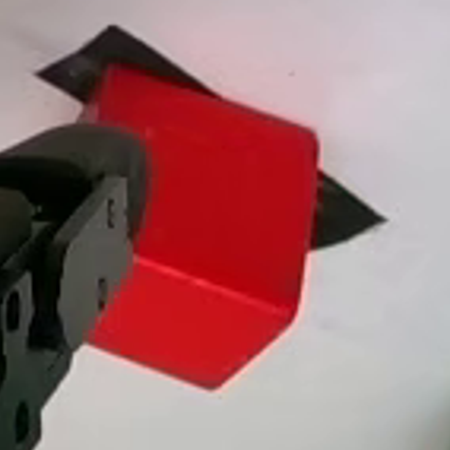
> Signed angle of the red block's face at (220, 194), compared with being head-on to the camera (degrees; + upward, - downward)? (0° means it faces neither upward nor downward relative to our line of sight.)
31
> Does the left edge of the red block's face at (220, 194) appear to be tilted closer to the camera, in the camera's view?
Yes
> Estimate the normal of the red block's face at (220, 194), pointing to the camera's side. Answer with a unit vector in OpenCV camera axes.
x=0.36, y=-0.46, z=-0.81
